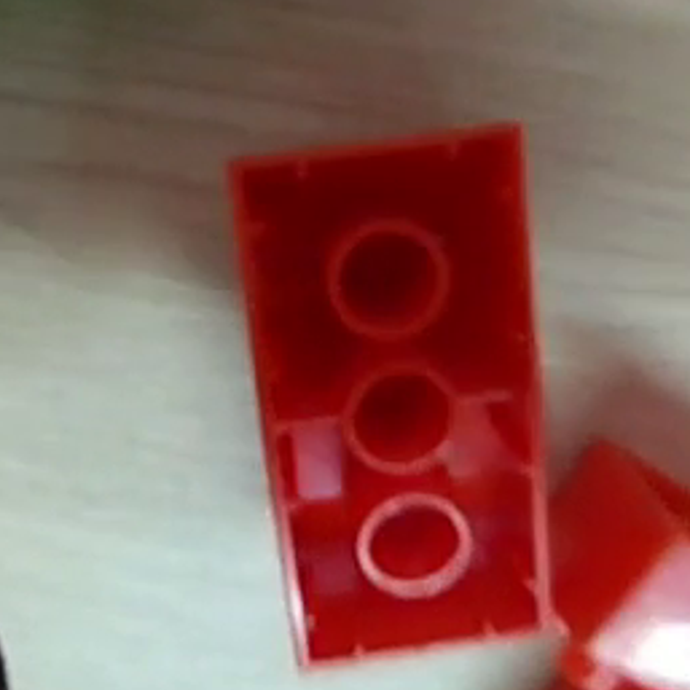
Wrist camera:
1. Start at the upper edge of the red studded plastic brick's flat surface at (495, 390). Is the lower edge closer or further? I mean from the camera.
further
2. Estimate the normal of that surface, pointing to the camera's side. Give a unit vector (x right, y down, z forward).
(0.04, 0.31, -0.95)
